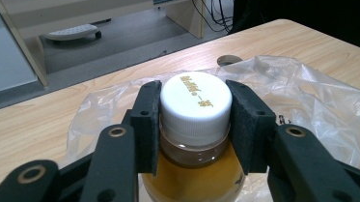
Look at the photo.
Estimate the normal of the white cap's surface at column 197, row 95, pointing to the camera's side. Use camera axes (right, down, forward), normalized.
(0.03, -0.72, -0.69)
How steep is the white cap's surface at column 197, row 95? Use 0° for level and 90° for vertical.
2 degrees
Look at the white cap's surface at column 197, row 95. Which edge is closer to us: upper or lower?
Lower
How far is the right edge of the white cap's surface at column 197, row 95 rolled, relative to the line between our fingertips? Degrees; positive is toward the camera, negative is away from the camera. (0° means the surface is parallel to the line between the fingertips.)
0
